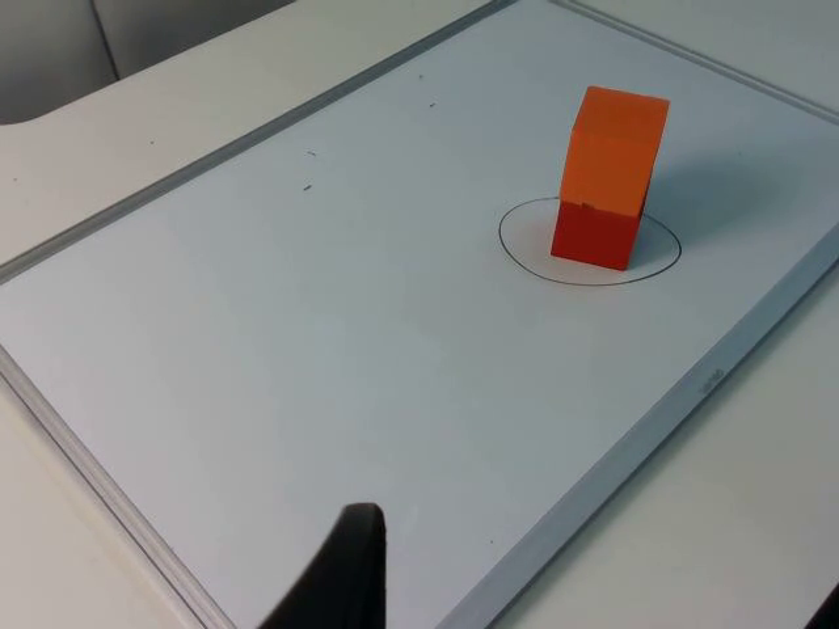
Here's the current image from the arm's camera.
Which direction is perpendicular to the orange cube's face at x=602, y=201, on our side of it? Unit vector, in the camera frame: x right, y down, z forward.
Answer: x=-0.33, y=0.70, z=-0.63
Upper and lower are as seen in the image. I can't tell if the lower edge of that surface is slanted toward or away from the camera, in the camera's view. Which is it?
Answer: away
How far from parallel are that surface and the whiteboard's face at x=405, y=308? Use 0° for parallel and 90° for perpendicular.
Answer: 89°
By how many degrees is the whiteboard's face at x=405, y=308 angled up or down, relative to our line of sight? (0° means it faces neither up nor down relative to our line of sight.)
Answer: up by 42°
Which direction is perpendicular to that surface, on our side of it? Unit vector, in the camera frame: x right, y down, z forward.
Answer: x=-0.04, y=-0.67, z=-0.74
